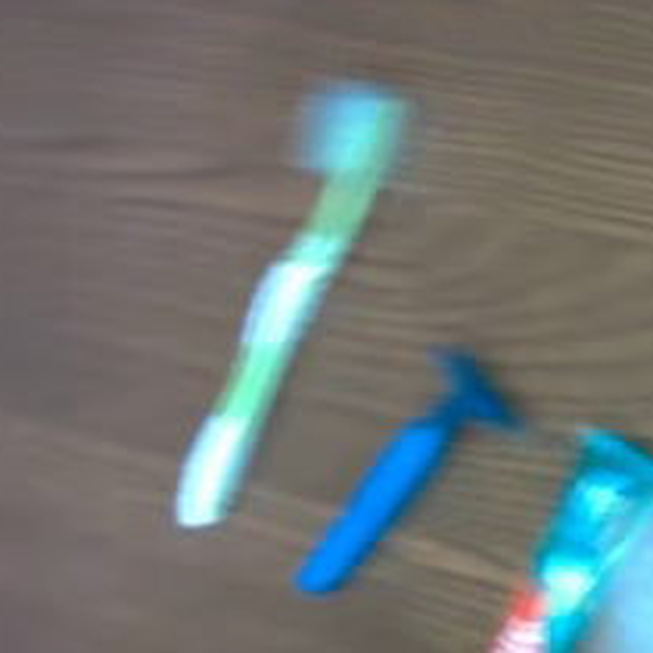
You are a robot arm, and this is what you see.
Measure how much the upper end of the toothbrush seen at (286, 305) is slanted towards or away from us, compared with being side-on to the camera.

16° towards.

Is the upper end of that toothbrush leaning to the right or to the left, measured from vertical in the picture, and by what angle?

25° right.

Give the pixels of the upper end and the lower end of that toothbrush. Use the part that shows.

(385, 92) and (186, 526)

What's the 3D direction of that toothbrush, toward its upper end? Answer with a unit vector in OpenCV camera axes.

x=0.38, y=-0.88, z=-0.27

